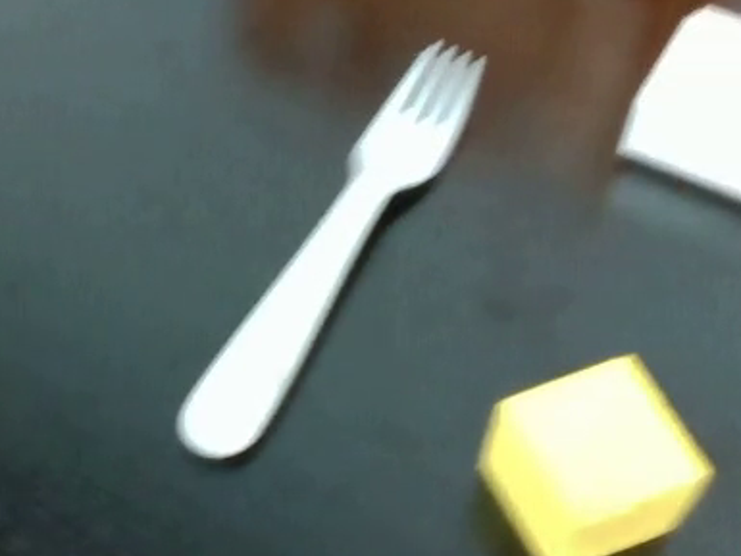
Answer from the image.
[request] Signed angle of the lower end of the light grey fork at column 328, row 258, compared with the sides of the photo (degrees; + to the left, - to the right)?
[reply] 34
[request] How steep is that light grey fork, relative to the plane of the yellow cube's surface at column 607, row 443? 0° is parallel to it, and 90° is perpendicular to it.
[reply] 4°
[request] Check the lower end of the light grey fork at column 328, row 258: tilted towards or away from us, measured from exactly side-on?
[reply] towards
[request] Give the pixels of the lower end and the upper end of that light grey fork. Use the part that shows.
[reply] column 196, row 453 and column 468, row 50
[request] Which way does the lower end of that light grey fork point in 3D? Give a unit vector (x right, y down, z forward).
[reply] x=-0.44, y=0.70, z=-0.57
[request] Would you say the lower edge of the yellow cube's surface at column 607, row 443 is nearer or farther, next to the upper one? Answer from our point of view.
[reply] nearer
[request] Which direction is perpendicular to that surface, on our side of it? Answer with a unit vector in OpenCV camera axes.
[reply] x=0.05, y=-0.54, z=-0.84
